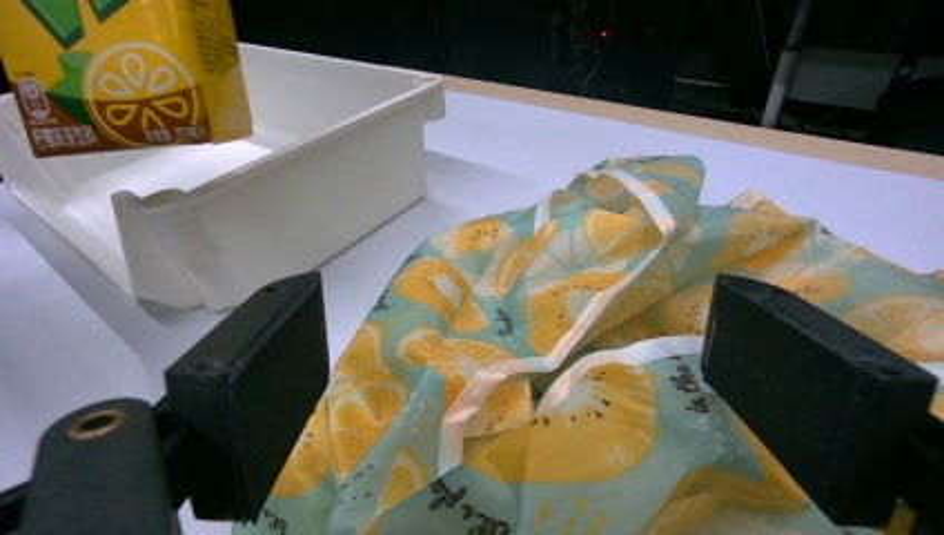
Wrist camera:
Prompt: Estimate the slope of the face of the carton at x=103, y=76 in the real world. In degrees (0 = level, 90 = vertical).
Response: 65 degrees

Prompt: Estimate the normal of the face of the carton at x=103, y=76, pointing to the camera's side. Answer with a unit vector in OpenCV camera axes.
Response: x=0.05, y=0.23, z=-0.97

